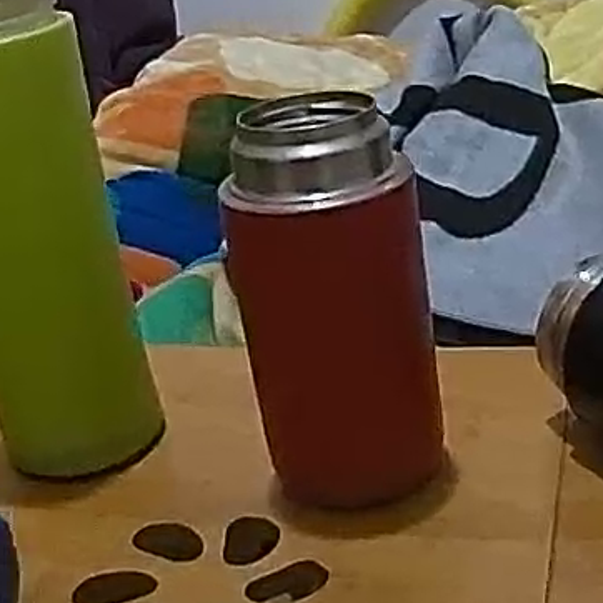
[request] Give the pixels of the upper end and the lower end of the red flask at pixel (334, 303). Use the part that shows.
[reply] (303, 95) and (368, 510)
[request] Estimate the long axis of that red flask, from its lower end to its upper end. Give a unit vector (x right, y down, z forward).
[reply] (-0.15, -0.91, -0.38)
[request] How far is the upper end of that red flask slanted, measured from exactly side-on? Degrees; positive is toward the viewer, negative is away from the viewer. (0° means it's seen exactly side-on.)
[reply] 24
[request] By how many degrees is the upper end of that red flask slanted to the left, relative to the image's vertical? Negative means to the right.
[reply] 9
